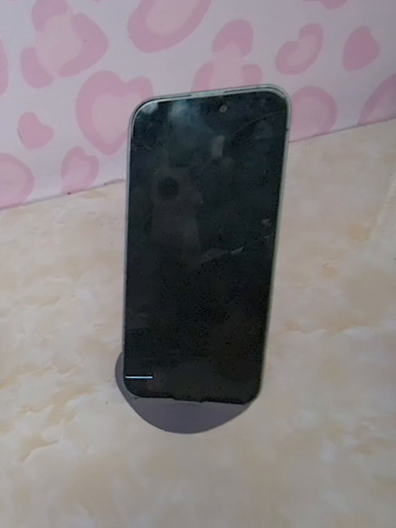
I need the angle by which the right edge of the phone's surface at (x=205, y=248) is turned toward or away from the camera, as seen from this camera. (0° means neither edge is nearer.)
away by 4 deg
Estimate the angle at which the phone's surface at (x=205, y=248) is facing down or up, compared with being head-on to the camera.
down by 6 deg
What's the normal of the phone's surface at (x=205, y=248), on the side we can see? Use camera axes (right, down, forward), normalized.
[0.06, 0.12, -0.99]
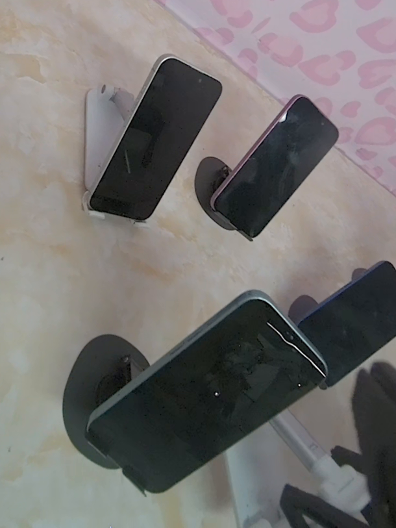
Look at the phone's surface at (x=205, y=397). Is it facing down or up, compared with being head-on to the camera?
down
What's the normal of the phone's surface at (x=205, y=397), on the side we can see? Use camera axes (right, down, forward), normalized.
[0.01, 0.48, -0.88]
